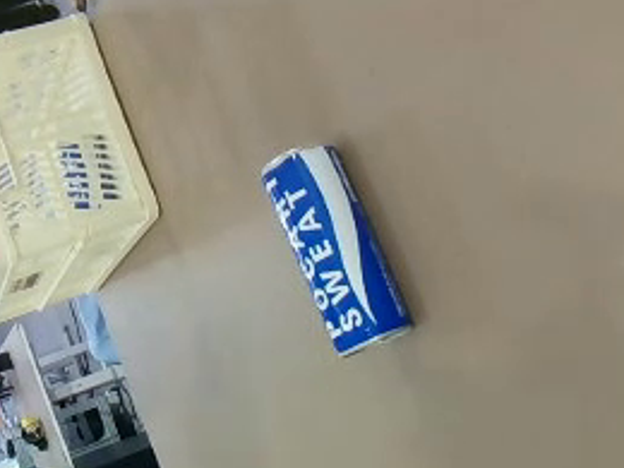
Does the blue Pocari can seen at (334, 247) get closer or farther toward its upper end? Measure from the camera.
Farther
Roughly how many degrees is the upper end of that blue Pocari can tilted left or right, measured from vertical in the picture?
Left by 24°
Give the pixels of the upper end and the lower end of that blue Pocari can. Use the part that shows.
(291, 150) and (376, 344)
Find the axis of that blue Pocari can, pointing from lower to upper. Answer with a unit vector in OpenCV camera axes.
(-0.39, -0.90, 0.20)
